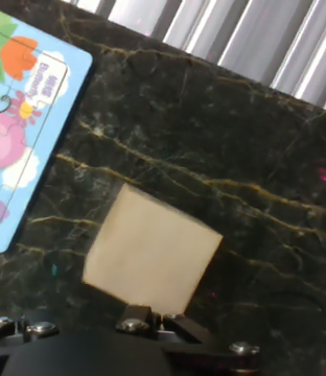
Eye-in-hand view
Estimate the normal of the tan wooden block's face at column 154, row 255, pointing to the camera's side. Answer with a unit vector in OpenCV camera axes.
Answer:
(0.11, 0.07, -0.99)
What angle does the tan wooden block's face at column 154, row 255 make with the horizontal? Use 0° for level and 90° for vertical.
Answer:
2 degrees.
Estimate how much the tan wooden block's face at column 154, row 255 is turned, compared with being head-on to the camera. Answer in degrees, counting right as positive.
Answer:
5
